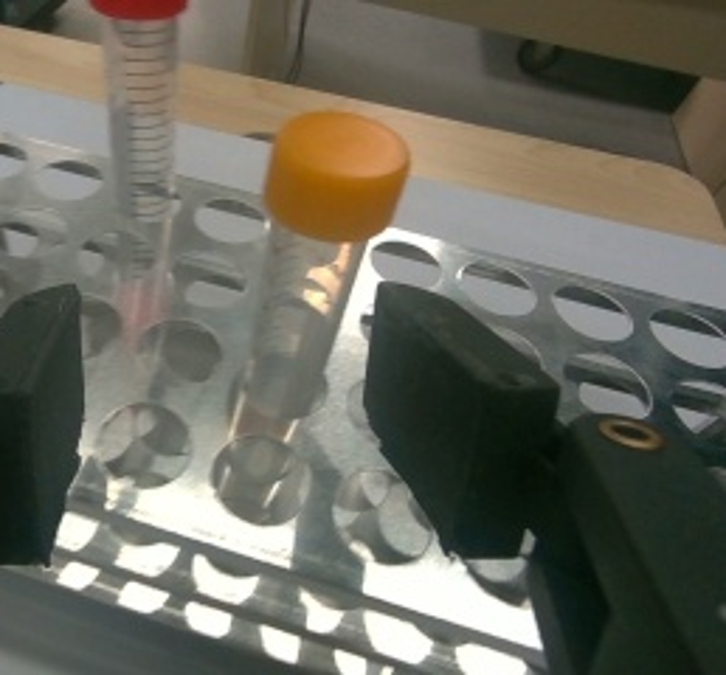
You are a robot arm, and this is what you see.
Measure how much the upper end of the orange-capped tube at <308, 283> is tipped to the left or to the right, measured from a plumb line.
to the left by 3 deg
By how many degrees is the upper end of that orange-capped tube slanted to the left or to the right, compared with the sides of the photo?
to the right by 15 deg
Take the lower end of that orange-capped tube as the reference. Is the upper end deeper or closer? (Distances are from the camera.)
closer
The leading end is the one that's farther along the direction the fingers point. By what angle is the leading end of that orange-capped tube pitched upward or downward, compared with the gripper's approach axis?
downward by 61 deg
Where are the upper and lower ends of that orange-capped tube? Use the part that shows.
<352, 114> and <266, 442>
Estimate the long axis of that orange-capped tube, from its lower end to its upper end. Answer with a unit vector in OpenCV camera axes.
x=0.25, y=-0.69, z=-0.68
